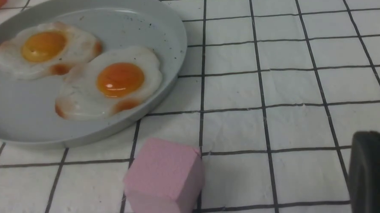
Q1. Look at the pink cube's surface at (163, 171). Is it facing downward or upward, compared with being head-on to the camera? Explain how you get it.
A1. Normal (right, down, forward): (-0.14, -0.61, -0.78)
Result: Up

